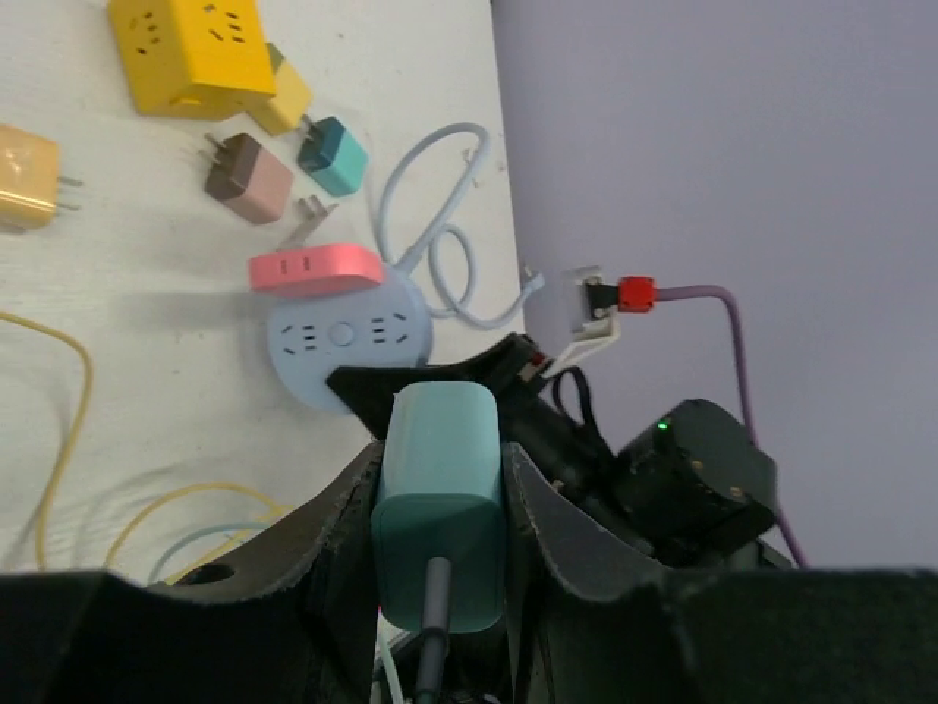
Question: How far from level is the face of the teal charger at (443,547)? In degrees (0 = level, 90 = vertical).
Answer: 61°

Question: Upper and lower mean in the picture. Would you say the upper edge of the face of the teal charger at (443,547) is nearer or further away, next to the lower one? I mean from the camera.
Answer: nearer

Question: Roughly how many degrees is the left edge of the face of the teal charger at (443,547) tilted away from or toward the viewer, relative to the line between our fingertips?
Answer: 0°

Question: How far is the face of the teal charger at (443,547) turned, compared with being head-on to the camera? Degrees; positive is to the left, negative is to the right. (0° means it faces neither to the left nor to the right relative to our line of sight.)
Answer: 2

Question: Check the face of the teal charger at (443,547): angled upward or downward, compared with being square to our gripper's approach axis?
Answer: up

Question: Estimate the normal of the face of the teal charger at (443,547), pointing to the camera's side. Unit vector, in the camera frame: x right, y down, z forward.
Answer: (0.00, 0.33, -0.94)

